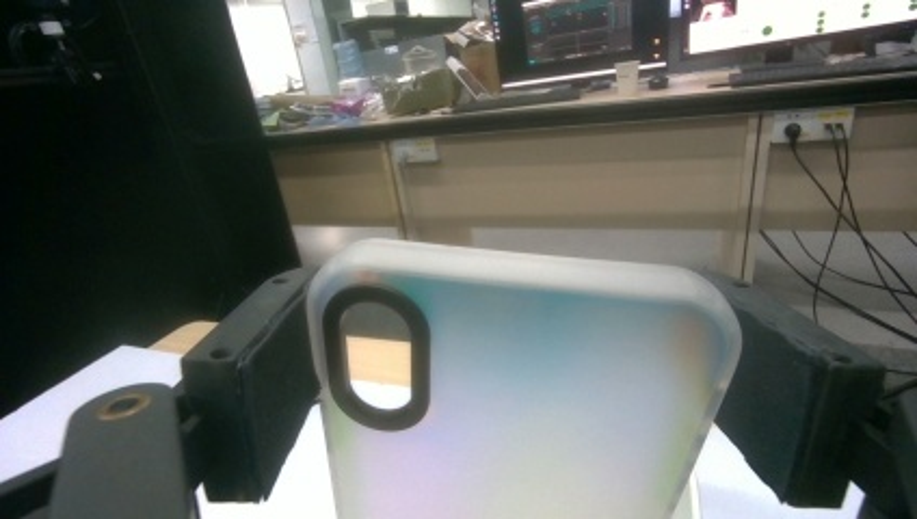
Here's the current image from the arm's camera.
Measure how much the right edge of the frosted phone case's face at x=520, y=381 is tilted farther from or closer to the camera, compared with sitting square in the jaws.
7 degrees closer
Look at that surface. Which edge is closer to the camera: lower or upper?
upper
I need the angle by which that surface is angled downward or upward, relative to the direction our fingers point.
5 degrees down
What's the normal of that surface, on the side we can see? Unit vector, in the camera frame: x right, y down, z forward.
(-0.11, 0.39, -0.91)
